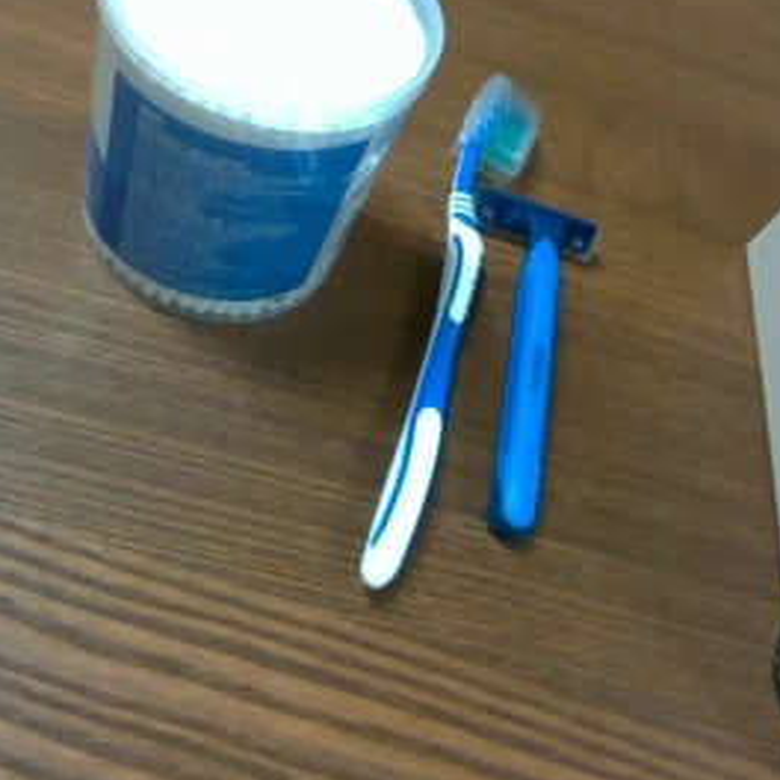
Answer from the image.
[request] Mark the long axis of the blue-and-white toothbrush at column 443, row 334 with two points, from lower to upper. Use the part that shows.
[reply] column 386, row 594 and column 499, row 77
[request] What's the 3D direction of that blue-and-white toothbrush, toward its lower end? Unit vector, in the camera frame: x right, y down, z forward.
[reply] x=-0.20, y=0.80, z=-0.57
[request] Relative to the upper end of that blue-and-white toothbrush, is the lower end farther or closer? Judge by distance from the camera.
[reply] closer
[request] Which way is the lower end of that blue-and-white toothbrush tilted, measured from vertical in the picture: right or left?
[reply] left
